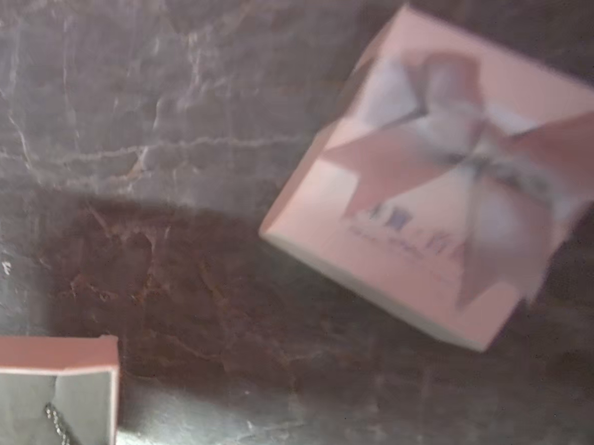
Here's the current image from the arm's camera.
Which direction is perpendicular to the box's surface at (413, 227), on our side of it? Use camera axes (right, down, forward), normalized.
x=0.22, y=-0.01, z=-0.97

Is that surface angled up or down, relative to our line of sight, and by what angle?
1° down

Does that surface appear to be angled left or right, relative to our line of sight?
right

